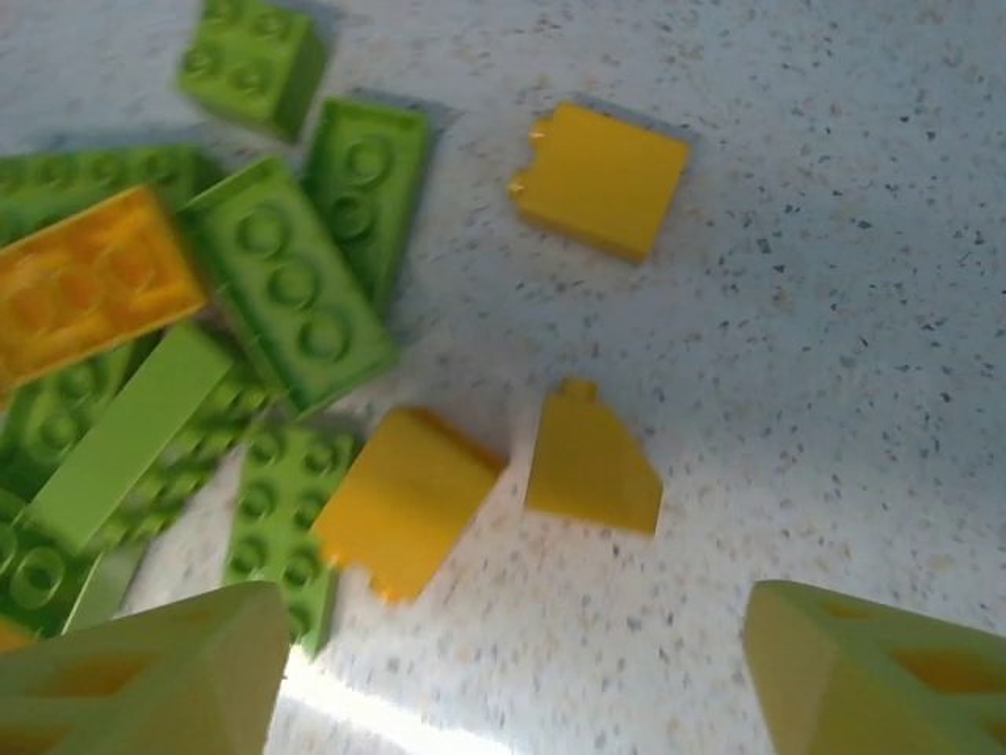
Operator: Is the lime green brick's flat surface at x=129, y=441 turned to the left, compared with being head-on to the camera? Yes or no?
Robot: Yes
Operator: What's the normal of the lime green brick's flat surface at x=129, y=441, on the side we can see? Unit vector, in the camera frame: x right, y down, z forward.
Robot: [-0.07, -0.03, -1.00]
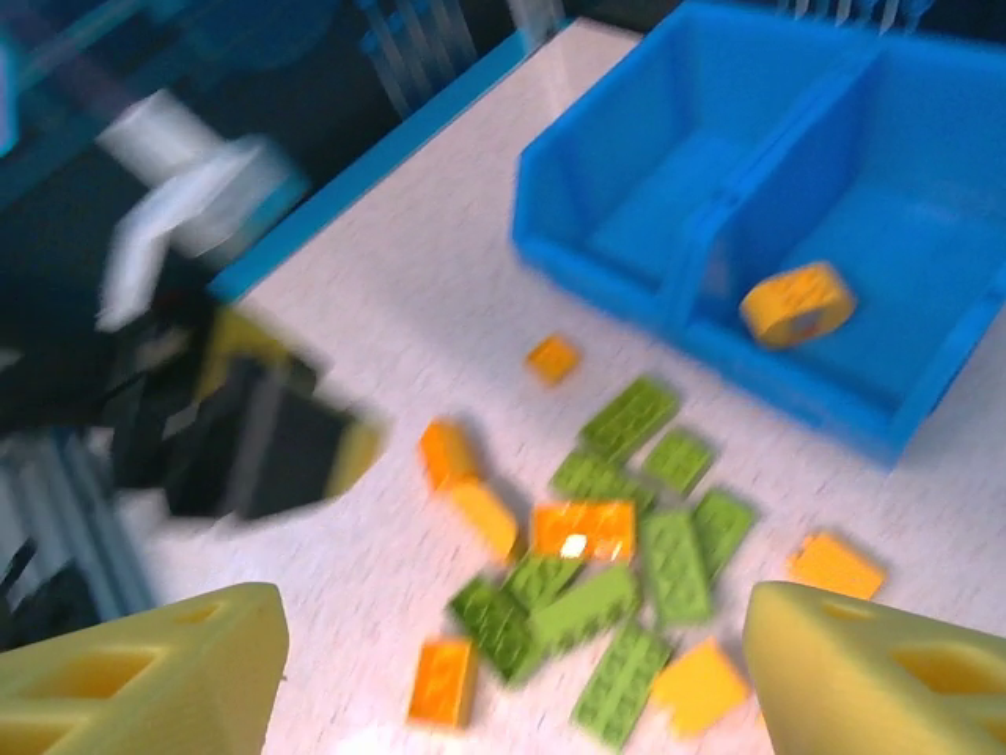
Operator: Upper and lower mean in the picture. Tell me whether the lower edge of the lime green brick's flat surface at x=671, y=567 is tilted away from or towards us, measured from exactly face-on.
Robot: Towards us
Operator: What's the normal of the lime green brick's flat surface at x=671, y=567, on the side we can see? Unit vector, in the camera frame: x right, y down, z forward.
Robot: [-0.23, -0.44, -0.87]
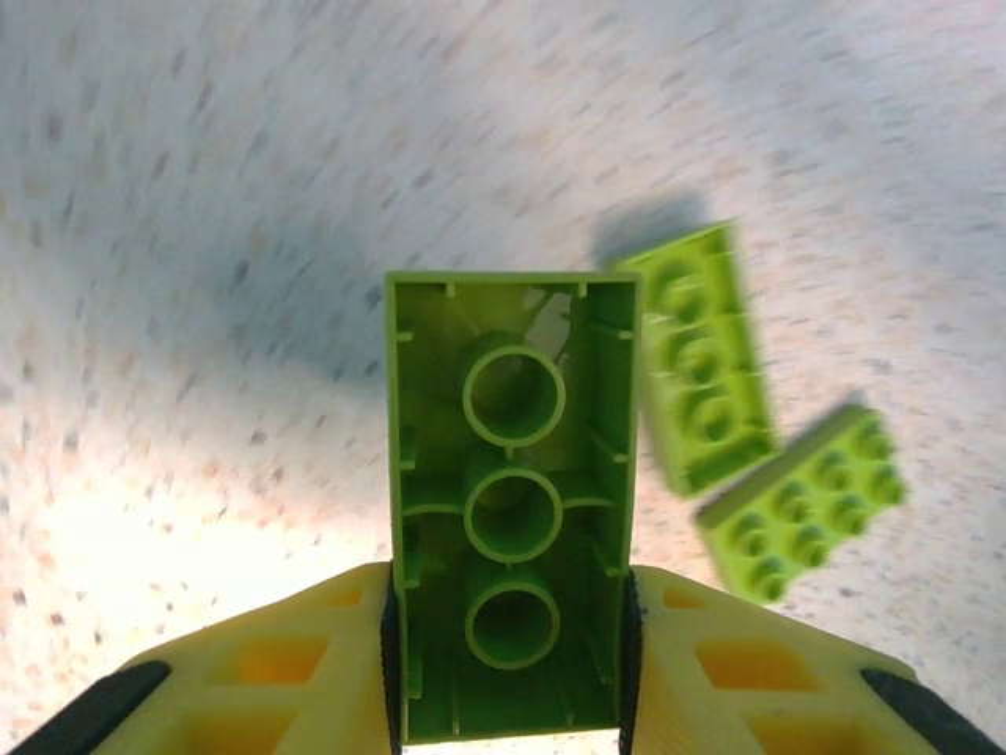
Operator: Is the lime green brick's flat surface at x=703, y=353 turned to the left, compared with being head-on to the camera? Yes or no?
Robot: No
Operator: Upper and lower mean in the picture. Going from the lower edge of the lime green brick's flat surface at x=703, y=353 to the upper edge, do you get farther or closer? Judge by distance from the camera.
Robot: Closer
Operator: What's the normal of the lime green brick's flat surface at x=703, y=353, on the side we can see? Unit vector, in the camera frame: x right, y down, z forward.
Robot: [0.33, 0.17, -0.93]
